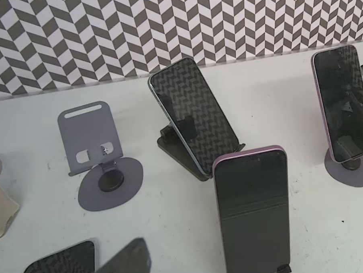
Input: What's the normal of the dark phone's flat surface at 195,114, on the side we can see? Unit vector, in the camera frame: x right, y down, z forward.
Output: (0.41, -0.02, -0.91)
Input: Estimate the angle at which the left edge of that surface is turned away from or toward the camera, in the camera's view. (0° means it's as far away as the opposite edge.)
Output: 27° toward the camera.
